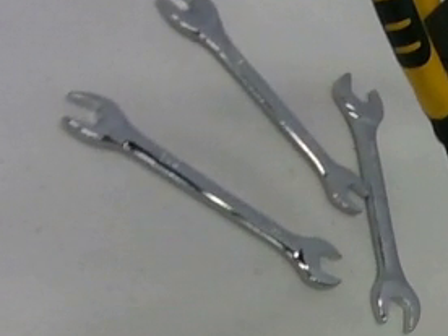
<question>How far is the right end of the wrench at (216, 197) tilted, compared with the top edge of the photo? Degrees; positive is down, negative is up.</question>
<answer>32</answer>
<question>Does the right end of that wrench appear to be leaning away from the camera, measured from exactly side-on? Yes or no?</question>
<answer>yes</answer>
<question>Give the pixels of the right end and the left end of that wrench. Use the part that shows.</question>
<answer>(342, 277) and (64, 100)</answer>
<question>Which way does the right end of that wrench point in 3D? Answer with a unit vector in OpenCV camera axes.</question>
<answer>(0.81, 0.57, 0.13)</answer>
